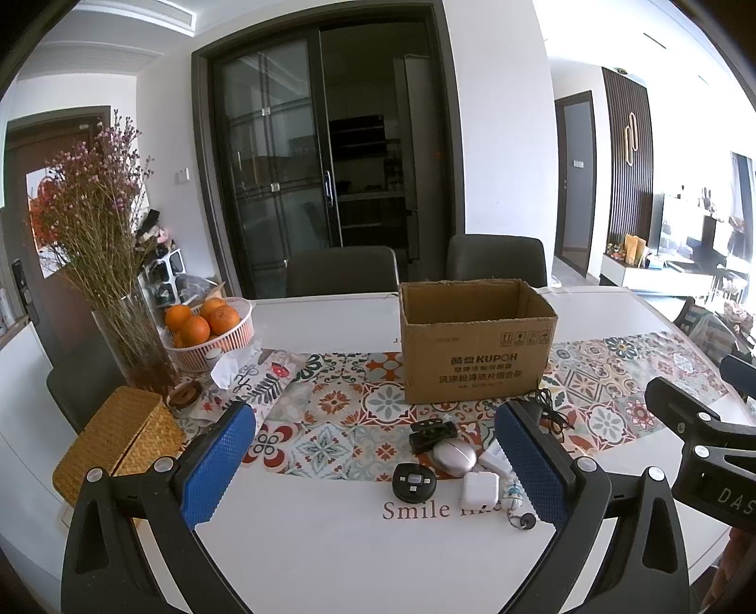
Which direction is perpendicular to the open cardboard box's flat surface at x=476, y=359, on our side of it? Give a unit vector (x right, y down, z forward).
[-0.05, 0.47, -0.88]

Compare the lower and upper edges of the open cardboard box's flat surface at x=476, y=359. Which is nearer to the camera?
The upper edge.

